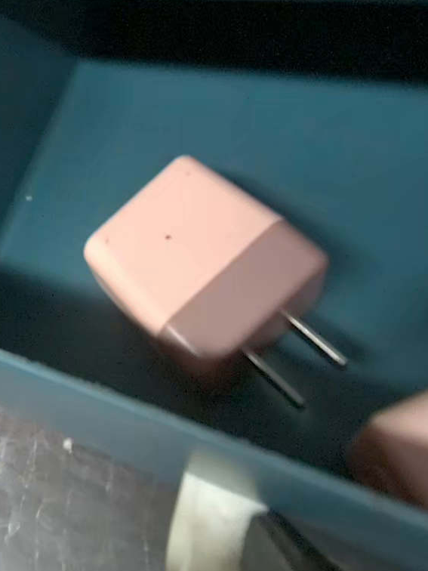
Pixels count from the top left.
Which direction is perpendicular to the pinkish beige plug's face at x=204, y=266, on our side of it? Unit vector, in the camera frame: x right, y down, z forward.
x=0.02, y=-0.36, z=-0.93
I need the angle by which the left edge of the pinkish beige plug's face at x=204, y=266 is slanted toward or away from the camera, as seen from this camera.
0°.
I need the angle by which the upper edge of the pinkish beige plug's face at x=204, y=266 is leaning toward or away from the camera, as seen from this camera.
23° away.
